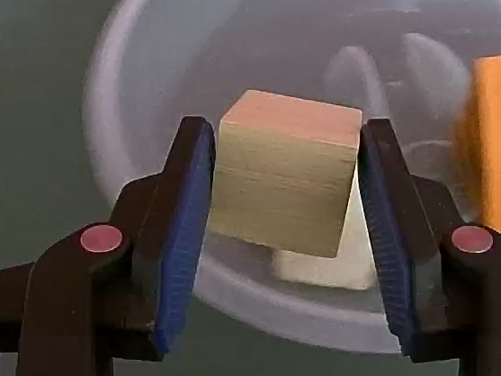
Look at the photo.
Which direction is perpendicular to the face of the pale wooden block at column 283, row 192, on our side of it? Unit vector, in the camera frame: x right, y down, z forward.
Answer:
x=-0.24, y=0.48, z=-0.84
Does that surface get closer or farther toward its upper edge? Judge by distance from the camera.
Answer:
Closer.
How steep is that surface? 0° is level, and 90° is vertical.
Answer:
59°.
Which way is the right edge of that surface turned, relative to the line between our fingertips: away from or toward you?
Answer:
Toward.
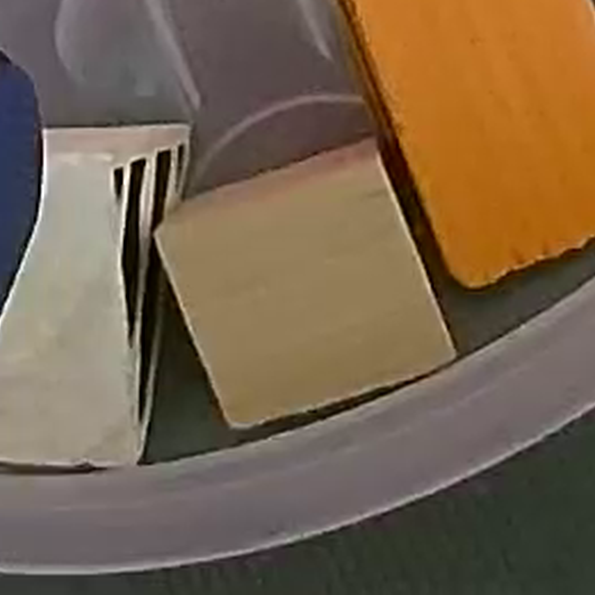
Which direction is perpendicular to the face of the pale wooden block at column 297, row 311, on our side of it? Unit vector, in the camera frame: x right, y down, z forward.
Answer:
x=-0.05, y=0.20, z=-0.98
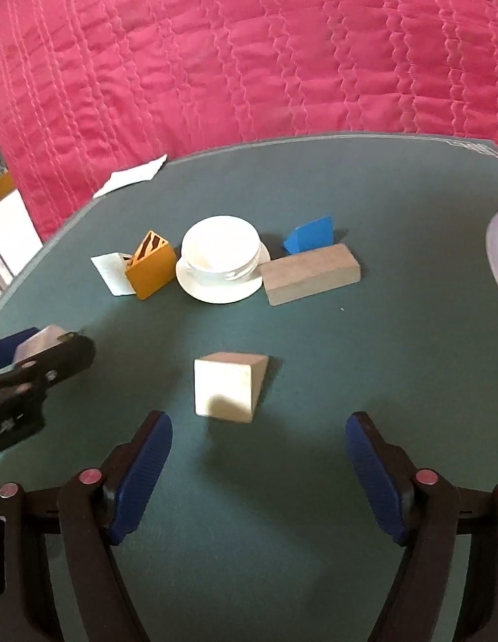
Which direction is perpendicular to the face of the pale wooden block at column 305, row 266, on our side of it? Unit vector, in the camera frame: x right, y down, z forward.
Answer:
x=-0.23, y=-0.63, z=-0.74
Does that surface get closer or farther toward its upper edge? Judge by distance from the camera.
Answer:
Farther.
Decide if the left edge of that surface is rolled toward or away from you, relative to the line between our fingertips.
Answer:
Away.
